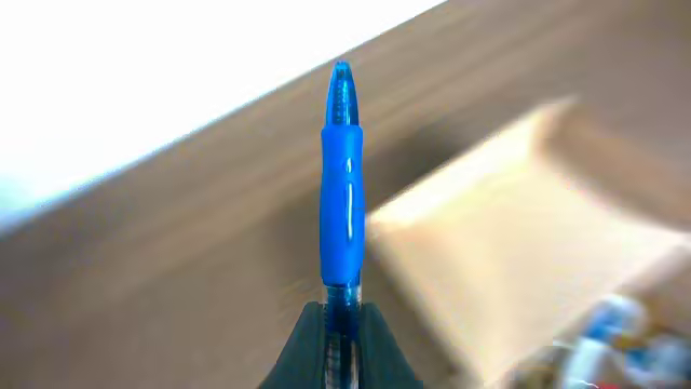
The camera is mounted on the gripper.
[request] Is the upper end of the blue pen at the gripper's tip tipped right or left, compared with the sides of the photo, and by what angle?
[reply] Left by 1 deg
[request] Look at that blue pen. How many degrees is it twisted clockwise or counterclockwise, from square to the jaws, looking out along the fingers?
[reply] Counterclockwise by 1 deg
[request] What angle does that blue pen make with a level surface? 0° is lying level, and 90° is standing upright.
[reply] 17 deg
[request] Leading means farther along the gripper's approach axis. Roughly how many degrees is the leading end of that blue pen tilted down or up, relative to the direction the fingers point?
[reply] Up by 61 deg
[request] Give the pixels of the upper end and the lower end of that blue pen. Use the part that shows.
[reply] (341, 62) and (344, 387)
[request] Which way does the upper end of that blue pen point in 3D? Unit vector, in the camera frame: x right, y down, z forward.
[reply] x=-0.01, y=-1.00, z=0.05
